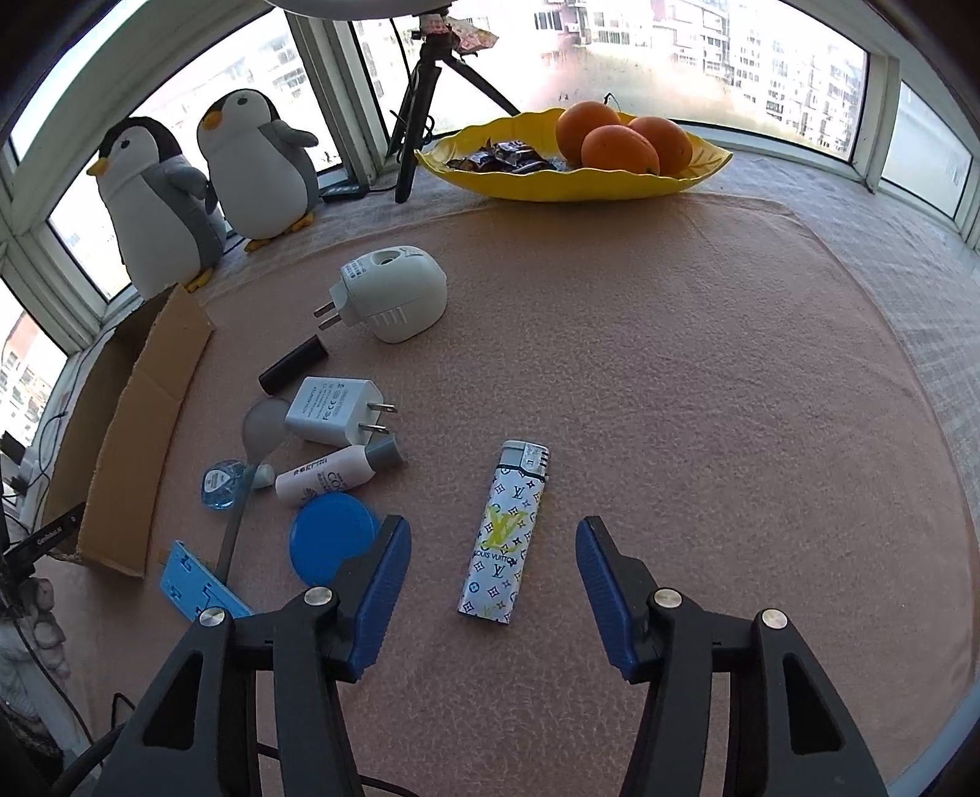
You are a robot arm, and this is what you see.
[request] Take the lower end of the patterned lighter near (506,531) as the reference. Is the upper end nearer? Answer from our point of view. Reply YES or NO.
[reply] NO
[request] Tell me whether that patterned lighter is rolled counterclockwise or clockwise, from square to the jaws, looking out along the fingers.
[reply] CW
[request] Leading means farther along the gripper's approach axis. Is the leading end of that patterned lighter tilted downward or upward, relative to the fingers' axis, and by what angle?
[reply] Up by 48 degrees
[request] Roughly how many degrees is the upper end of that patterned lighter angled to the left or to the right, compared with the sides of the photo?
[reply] Right by 15 degrees
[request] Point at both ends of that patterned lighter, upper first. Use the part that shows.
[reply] (529,441) and (481,620)
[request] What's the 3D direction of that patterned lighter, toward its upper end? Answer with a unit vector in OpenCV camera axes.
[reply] x=0.26, y=-0.82, z=0.50
